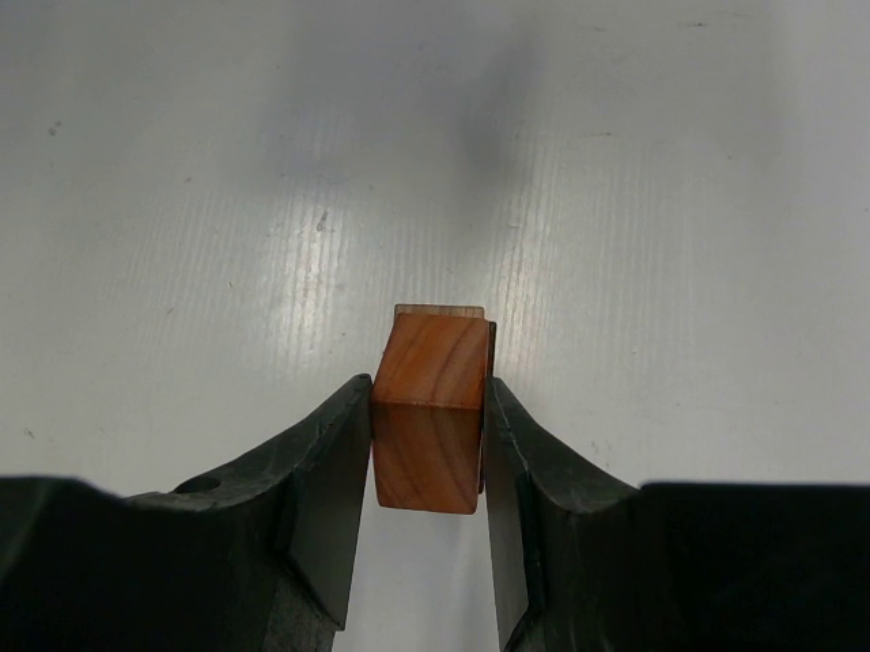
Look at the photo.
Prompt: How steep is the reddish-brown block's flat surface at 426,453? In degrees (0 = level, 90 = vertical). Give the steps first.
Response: Normal (right, down, forward): [-0.09, 0.53, -0.84]
Up: [-0.04, -0.18, -0.98]
Result: 43°

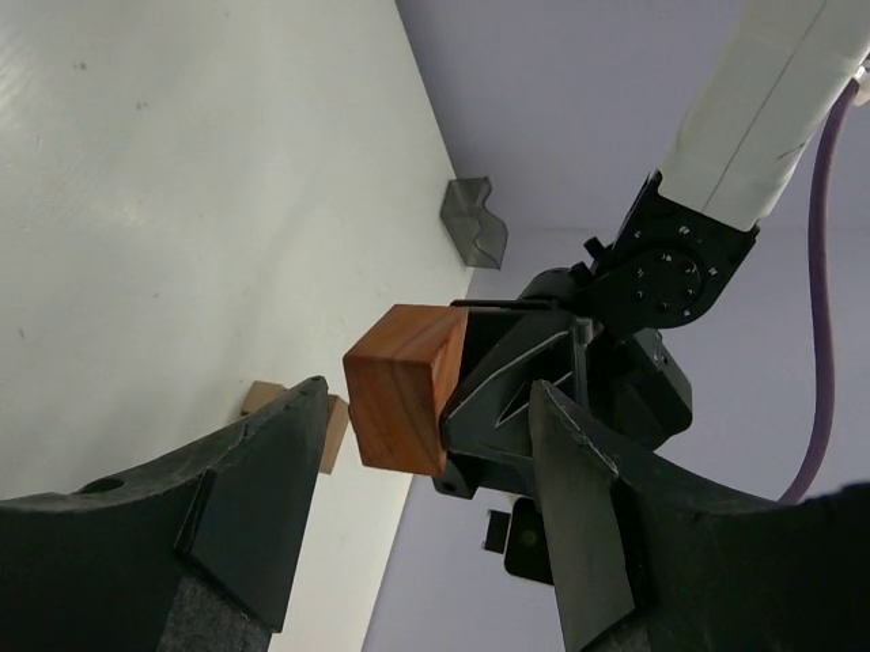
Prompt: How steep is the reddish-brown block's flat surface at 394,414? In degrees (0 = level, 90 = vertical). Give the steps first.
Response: Normal (right, down, forward): [-0.29, 0.37, -0.88]
Up: [0.92, 0.07, -0.39]
Result: 84°

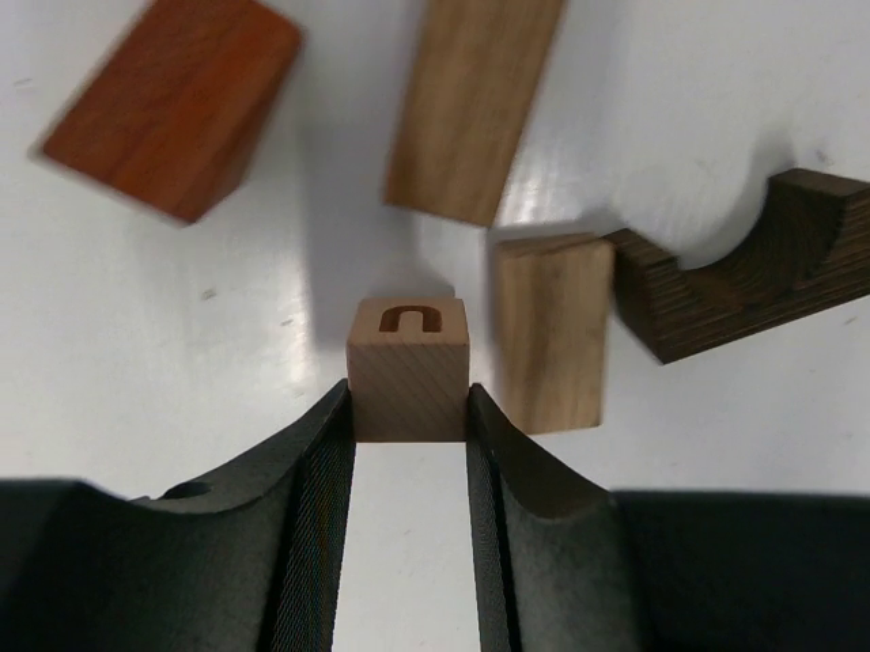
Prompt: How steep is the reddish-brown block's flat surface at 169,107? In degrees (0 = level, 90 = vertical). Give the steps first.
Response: Normal (right, down, forward): [0.41, -0.20, -0.89]
Up: [0.08, 0.43, -0.90]
Result: 42°

